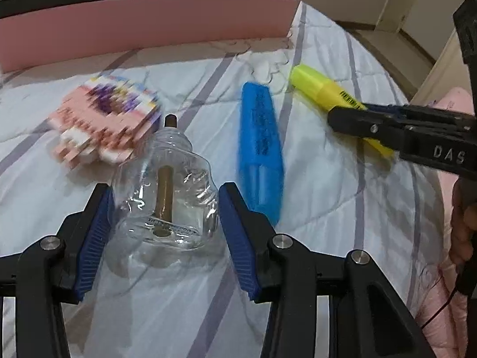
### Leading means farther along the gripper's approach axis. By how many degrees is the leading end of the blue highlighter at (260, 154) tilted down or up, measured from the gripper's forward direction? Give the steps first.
Ends: upper (251, 81); lower (263, 227)
Axis, lower to upper (right, down, forward): (-0.01, -0.83, 0.56)
Fingers: (-0.26, -0.46, 0.85)
Result: 29 degrees up

